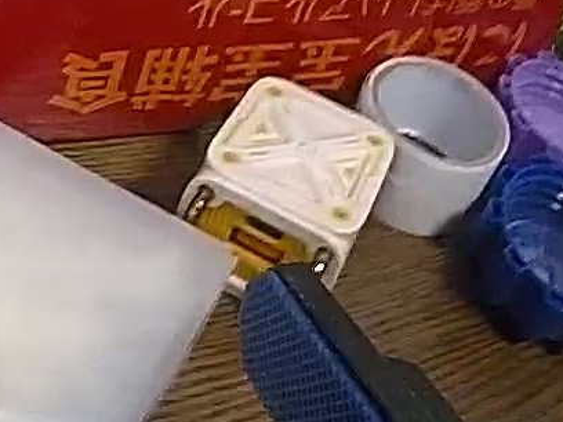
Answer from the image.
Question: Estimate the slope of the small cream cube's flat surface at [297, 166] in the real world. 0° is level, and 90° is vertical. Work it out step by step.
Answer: Normal (right, down, forward): (0.30, -0.64, -0.71)
Up: (0.30, -0.64, -0.71)
Result: 0°

